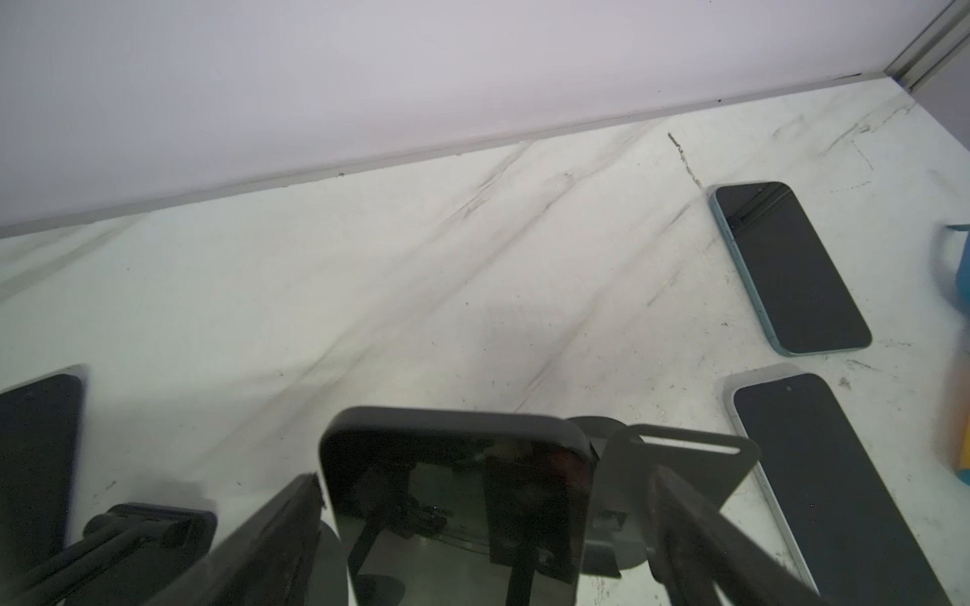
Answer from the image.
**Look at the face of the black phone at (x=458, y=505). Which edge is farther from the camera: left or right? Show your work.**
Normal (right, down, forward): x=-0.08, y=0.41, z=-0.91
Result: left

